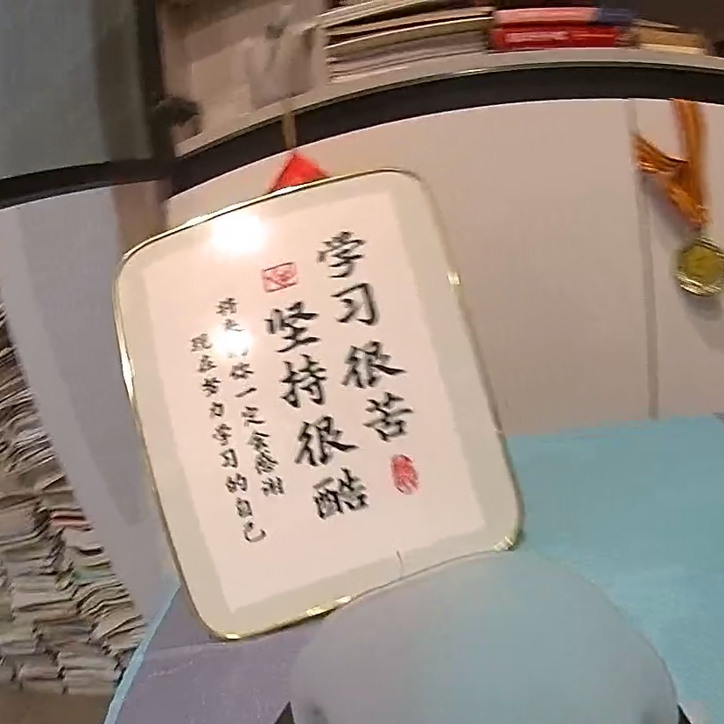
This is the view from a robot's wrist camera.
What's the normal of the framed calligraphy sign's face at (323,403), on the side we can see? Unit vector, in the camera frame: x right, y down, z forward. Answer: (0.00, -0.23, -0.97)
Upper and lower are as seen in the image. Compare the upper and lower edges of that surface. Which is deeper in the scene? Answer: The upper edge.
